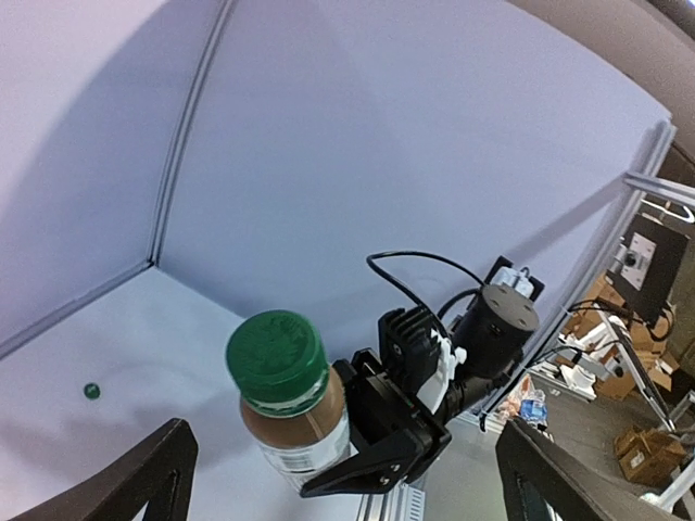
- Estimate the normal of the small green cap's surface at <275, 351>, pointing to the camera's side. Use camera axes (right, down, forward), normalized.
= [-0.14, -0.66, -0.74]
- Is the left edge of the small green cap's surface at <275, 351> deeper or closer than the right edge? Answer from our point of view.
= Deeper
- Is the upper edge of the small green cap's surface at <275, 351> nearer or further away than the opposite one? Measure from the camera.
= Further away
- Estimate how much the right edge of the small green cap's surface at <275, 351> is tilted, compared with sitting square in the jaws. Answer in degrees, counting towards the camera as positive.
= 8
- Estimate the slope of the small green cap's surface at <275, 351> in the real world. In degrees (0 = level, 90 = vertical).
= 39°
